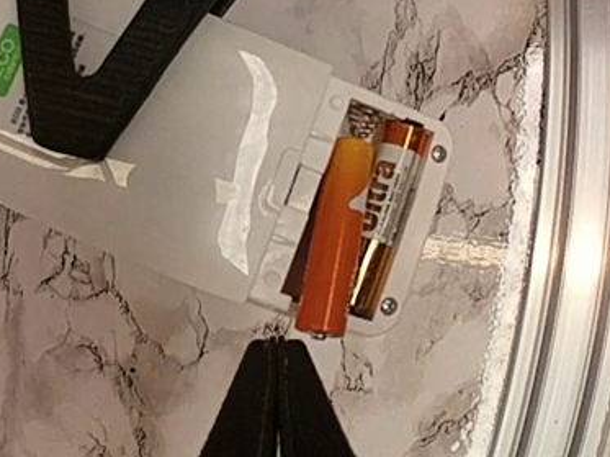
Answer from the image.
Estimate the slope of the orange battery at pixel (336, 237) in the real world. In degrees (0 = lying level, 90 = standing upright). 12 degrees
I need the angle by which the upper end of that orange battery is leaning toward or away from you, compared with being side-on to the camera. 12 degrees away
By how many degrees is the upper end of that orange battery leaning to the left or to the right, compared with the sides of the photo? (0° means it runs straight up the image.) 10 degrees right
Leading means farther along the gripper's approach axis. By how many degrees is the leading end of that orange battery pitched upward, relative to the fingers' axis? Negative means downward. 38
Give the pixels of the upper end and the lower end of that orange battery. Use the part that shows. (352, 137) and (318, 336)
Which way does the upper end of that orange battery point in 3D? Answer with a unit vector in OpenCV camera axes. [0.18, -0.96, 0.21]
